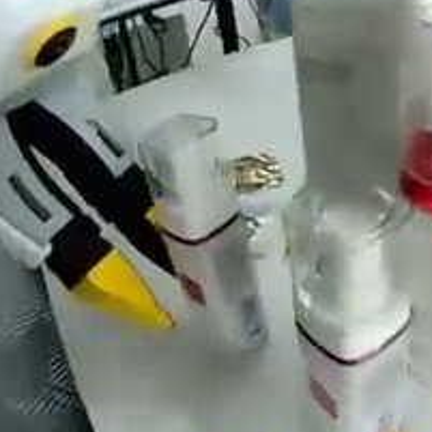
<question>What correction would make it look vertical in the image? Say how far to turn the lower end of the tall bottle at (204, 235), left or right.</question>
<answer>turn it left by 19 deg</answer>
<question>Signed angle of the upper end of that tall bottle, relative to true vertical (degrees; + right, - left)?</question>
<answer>-1</answer>
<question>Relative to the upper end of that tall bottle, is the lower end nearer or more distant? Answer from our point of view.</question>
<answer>more distant</answer>
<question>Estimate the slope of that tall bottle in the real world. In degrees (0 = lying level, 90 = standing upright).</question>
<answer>88 deg</answer>
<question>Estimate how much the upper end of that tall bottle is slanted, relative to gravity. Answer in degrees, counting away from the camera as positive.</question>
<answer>-1</answer>
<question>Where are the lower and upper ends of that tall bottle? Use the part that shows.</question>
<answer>(247, 350) and (166, 119)</answer>
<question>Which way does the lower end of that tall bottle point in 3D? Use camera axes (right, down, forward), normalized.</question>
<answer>x=0.25, y=0.79, z=0.56</answer>
